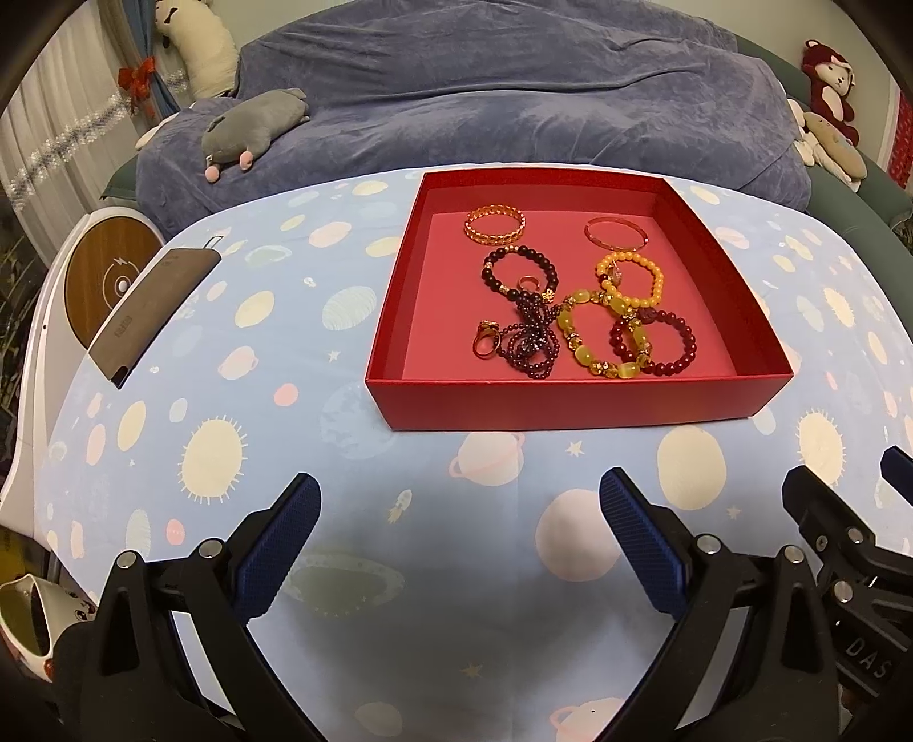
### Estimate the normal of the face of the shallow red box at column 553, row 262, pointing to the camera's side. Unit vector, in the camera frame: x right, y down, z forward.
[-0.10, -0.57, -0.82]

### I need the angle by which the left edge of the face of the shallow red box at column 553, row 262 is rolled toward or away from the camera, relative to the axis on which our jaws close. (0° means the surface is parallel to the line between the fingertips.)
away by 6 degrees

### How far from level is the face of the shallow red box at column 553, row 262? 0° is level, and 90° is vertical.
1 degree

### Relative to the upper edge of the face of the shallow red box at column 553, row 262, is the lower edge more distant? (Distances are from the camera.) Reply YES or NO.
NO

